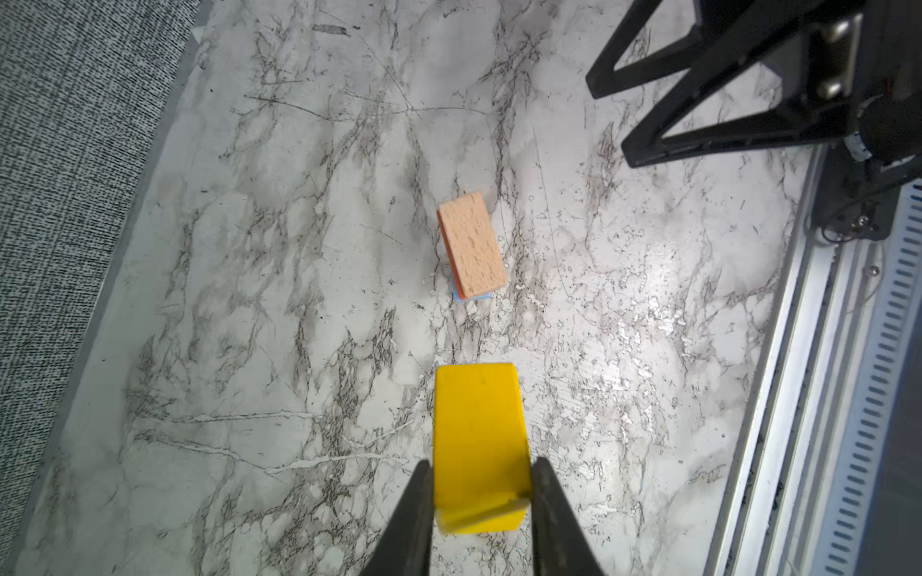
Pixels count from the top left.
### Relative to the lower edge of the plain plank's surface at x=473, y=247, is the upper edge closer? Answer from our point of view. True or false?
false

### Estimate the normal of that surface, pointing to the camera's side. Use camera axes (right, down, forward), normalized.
(-0.08, -0.10, -0.99)

